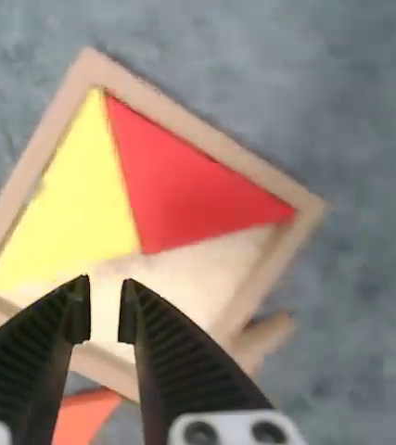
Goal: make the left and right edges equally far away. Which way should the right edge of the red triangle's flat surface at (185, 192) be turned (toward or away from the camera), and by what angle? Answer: turn it toward the camera by 12 degrees
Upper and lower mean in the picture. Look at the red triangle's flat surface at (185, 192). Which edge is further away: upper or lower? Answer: the lower edge
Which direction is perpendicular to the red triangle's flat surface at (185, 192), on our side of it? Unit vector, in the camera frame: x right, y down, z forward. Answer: (0.23, 0.23, -0.94)
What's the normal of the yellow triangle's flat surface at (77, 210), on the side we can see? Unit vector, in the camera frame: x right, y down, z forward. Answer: (0.13, 0.22, -0.97)
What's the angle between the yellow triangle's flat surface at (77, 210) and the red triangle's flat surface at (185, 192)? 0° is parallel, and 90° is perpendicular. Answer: 6 degrees
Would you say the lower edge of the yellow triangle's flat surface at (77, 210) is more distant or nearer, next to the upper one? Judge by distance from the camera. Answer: more distant
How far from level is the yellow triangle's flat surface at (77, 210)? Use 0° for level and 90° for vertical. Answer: 5 degrees
